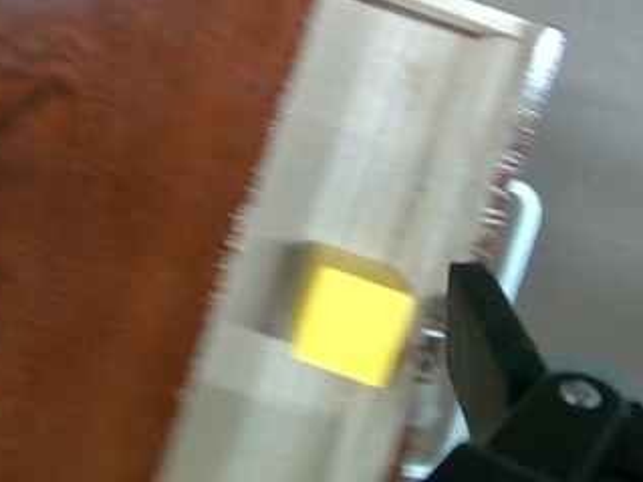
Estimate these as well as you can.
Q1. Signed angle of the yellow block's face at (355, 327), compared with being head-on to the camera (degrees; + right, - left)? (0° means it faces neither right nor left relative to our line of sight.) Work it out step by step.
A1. Normal (right, down, forward): (-0.06, 0.18, -0.98)
Result: -1

